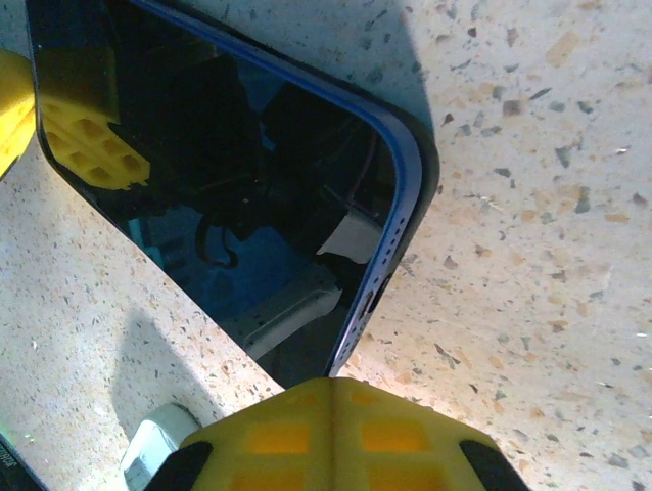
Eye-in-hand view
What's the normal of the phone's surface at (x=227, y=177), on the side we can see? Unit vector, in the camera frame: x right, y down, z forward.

x=-0.50, y=0.22, z=-0.84

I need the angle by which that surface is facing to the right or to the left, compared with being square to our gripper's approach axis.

Left by 30°.

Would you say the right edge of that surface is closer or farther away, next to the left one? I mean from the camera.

Closer.

